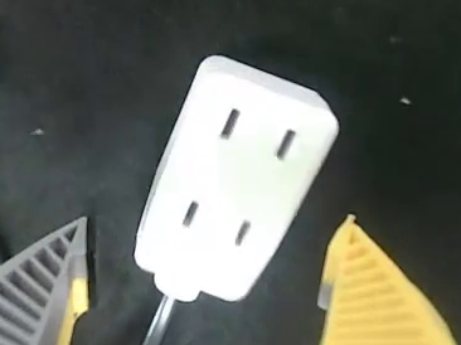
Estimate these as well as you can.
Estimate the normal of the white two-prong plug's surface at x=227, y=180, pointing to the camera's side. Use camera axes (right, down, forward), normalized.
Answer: [0.01, 0.34, -0.94]
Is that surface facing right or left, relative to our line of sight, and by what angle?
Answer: 0°
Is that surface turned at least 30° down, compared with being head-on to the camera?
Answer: No
